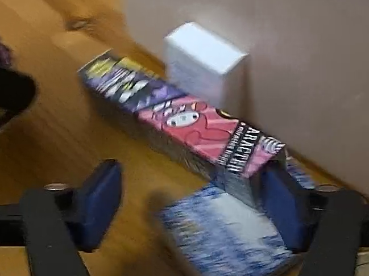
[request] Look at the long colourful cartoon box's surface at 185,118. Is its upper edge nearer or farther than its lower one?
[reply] farther
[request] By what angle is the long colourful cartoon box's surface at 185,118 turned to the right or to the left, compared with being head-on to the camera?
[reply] left by 14 degrees
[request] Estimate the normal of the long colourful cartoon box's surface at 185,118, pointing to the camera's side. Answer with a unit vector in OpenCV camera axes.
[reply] x=-0.19, y=-0.56, z=-0.81
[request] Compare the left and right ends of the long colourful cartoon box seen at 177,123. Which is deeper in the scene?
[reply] left
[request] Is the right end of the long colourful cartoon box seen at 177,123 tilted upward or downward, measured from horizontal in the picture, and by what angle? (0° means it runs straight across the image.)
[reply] down by 31 degrees
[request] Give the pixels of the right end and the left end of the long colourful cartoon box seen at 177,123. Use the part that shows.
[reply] 273,180 and 83,64
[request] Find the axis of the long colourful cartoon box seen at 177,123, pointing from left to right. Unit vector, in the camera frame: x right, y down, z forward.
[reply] x=0.74, y=0.46, z=-0.48
